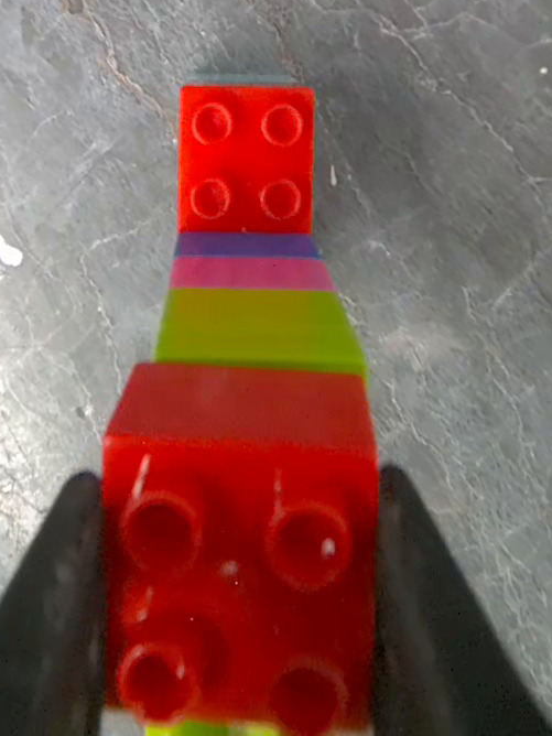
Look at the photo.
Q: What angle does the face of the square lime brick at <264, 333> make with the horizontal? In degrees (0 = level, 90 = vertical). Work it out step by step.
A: Normal (right, down, forward): x=0.02, y=-0.92, z=-0.40
Up: x=0.05, y=0.39, z=-0.92
Result: 90°
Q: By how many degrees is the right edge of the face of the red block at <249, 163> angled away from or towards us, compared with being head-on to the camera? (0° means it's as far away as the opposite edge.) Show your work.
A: Normal (right, down, forward): x=0.06, y=0.30, z=-0.95
Result: away by 2°
